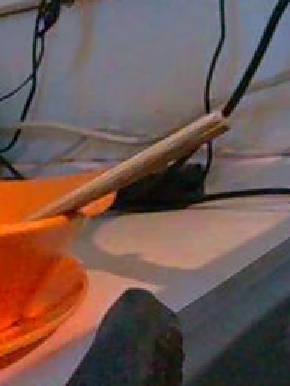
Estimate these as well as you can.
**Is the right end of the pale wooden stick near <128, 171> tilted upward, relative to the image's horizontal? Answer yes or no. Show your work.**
Ends: right <225, 118>; left <29, 224>
Result: Yes

